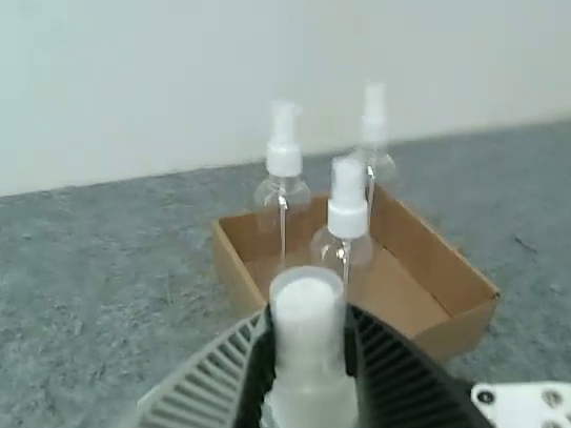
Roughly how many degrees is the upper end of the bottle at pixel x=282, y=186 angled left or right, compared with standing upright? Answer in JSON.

{"direction": "none", "degrees": 0}

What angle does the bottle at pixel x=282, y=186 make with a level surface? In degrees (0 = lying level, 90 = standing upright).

87 degrees

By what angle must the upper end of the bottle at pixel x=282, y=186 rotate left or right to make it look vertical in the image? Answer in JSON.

{"turn": "left", "degrees": 3}

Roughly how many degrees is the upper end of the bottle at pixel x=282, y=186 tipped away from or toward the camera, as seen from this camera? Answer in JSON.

{"direction": "toward", "degrees": 32}

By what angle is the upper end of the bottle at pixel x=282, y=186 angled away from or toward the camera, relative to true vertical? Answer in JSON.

{"direction": "away", "degrees": 3}

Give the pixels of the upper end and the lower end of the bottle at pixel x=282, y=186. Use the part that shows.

x=285, y=102 and x=278, y=267

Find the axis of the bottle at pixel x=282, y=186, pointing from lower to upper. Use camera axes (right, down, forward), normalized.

[0.04, -0.82, -0.57]

